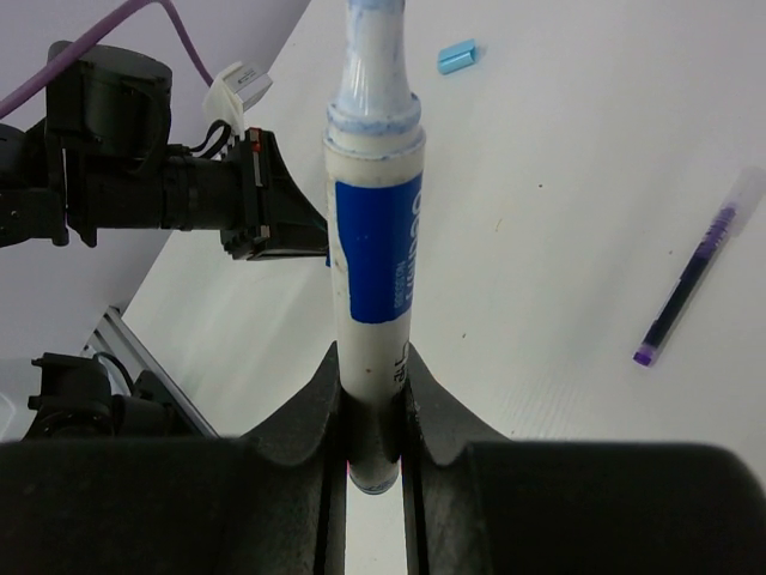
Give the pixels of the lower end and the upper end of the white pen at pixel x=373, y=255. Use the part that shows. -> x=373, y=492 and x=373, y=0
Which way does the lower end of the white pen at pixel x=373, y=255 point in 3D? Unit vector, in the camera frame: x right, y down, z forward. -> (-0.01, 0.76, 0.65)
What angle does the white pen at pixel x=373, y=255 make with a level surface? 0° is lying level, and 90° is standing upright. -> 49°.
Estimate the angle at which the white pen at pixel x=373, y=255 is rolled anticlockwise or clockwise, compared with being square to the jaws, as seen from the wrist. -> 1° clockwise.
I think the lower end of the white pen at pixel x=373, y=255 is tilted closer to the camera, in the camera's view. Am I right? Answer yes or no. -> No.
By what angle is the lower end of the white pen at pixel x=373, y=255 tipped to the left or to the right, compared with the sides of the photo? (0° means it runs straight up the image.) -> 0°.
